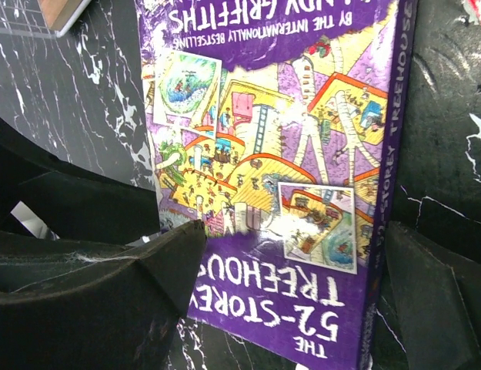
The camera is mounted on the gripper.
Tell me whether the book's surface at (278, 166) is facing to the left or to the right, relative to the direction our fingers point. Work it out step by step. Normal (right, down, forward): x=-0.65, y=0.21, z=-0.73
Fingers: x=0.12, y=-0.76, z=0.64
Result: Left
